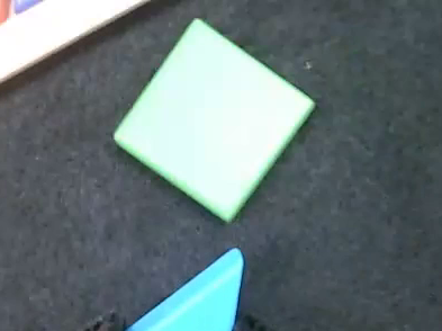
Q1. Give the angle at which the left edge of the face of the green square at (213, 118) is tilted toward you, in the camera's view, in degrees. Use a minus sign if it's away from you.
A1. 5

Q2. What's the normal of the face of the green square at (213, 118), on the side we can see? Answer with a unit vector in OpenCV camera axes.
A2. x=0.11, y=0.16, z=-0.98

